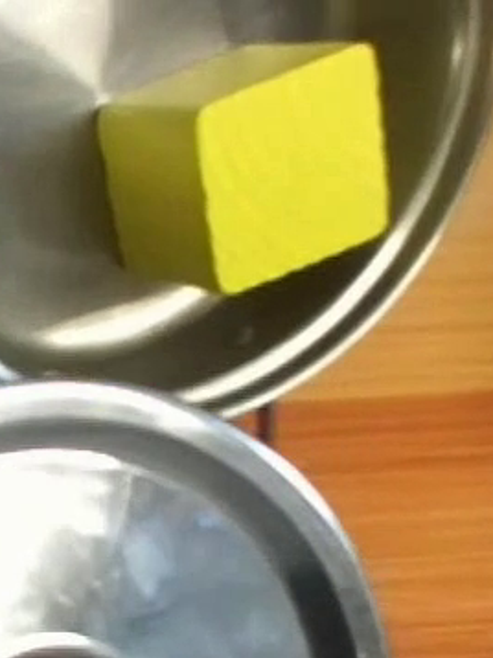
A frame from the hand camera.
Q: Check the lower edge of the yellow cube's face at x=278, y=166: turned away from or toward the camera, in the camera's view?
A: Away from the camera.
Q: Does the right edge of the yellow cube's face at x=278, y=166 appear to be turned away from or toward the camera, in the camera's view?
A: Away from the camera.
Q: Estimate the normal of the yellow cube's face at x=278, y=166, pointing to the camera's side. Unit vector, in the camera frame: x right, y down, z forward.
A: x=0.54, y=0.23, z=-0.81
